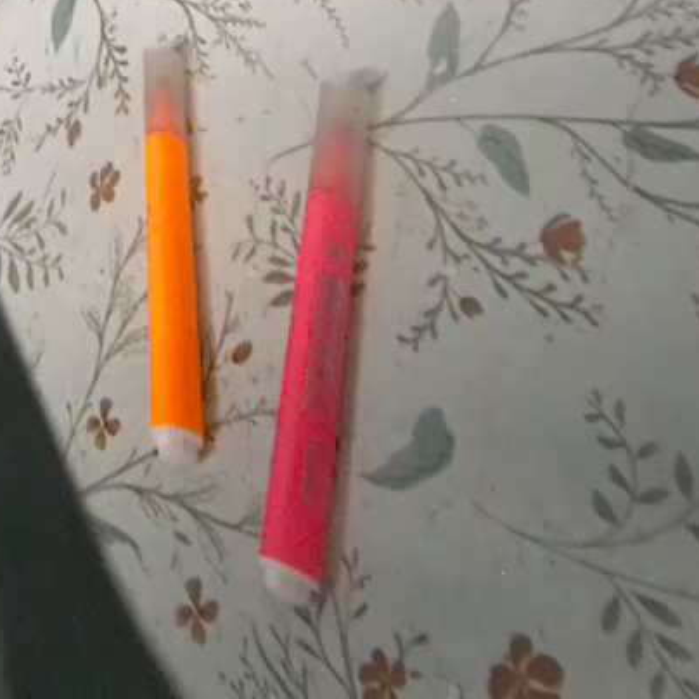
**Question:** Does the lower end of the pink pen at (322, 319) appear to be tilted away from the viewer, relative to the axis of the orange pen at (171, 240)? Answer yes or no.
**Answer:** Yes

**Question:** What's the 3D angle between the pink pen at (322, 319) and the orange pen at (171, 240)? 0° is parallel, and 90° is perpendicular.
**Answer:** 18 degrees

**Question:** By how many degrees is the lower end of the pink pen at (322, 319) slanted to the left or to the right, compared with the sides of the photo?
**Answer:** 6 degrees to the left

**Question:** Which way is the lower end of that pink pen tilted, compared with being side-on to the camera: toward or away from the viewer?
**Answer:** Toward the viewer

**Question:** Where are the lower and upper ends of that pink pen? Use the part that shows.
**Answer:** (290, 605) and (349, 72)

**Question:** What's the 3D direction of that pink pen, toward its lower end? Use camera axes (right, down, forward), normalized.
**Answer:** [-0.20, 0.94, -0.26]

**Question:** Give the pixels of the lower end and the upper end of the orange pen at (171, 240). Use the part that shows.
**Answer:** (181, 462) and (162, 45)

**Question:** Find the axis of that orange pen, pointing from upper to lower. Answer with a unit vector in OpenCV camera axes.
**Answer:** [0.06, 0.90, -0.42]

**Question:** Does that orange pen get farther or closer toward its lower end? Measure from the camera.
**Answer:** Closer

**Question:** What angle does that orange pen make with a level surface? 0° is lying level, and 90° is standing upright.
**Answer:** 1 degree

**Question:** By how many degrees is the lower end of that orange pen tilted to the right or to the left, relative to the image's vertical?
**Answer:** 3 degrees to the right

